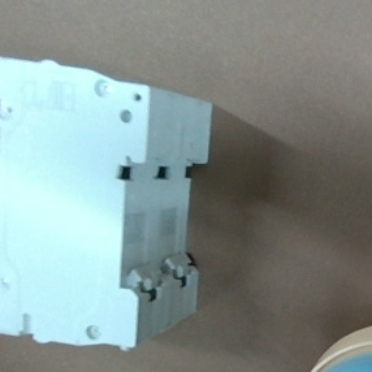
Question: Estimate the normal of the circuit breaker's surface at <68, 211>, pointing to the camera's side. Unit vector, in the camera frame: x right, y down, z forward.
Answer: [-0.45, 0.05, -0.89]

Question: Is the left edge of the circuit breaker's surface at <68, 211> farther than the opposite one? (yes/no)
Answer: yes

